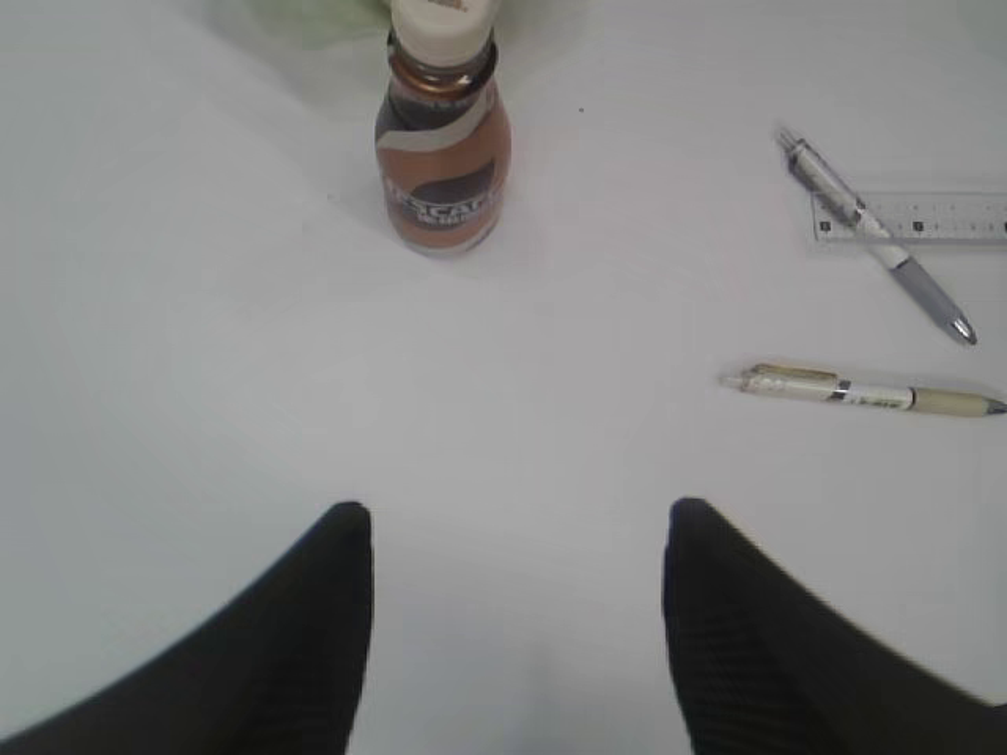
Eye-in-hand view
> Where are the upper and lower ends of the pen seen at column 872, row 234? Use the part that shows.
column 776, row 132 and column 974, row 343
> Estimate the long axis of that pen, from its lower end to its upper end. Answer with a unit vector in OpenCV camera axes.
(-0.64, -0.77, 0.10)
